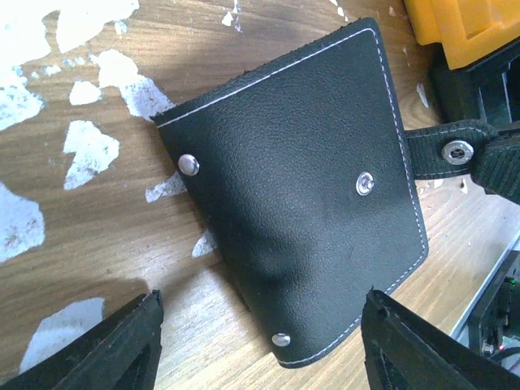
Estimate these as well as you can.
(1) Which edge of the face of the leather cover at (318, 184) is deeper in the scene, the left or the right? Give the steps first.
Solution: Normal (right, down, forward): [0.45, 0.18, -0.87]
Result: the right edge
